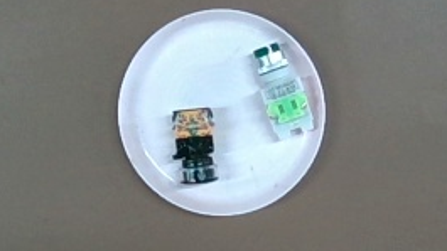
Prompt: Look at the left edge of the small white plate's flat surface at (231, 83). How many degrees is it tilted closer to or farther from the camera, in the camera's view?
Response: farther from the camera by 1°

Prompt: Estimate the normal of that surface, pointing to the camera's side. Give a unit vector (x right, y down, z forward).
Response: x=-0.03, y=0.05, z=-1.00

